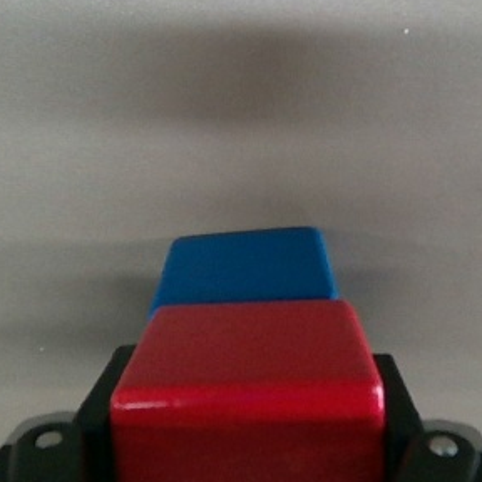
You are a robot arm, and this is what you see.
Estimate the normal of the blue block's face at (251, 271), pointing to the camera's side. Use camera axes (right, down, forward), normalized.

(-0.04, -0.91, -0.40)

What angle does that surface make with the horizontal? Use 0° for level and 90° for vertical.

89 deg.

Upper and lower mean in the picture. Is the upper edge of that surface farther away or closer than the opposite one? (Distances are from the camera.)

Farther away.

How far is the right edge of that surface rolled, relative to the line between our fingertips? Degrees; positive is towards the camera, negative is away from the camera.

0

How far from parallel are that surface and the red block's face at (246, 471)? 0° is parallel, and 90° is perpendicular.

87 deg.

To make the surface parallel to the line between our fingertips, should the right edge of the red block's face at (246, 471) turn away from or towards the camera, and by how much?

Turn it towards the camera by 2 deg.

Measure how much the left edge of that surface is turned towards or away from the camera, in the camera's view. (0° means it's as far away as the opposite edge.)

Away by 2 deg.

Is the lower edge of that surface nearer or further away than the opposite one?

Further away.

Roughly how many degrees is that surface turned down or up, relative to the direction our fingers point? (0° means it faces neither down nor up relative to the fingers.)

Down by 6 deg.

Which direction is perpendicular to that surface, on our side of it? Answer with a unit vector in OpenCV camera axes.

(-0.04, 0.36, -0.93)

